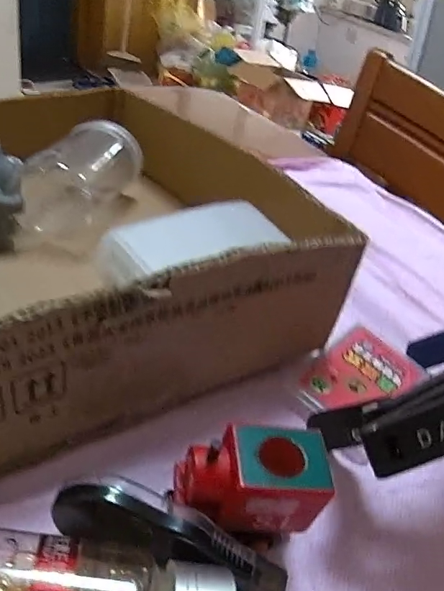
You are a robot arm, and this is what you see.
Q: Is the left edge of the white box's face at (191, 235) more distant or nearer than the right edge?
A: nearer
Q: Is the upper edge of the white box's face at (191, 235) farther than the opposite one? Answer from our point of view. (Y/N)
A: Y
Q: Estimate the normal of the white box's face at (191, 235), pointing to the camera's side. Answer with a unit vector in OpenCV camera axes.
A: (0.21, -0.74, -0.64)
